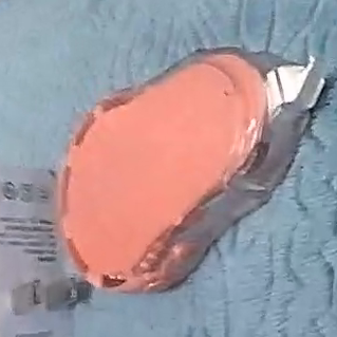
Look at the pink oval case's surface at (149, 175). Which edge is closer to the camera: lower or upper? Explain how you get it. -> Normal (right, down, forward): [-0.71, -0.12, -0.70]
Result: The lower edge
